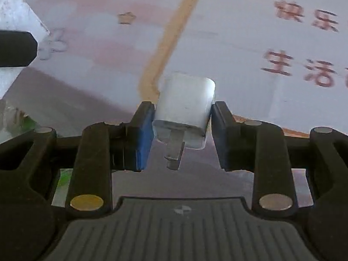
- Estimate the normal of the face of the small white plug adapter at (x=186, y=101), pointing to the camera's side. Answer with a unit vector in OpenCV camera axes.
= [0.01, -0.40, -0.91]
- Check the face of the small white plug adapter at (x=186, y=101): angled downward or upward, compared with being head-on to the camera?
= up
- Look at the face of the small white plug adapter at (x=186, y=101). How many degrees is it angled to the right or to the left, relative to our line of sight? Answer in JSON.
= {"direction": "right", "degrees": 3}
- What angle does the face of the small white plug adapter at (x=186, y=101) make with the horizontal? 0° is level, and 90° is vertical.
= 3 degrees
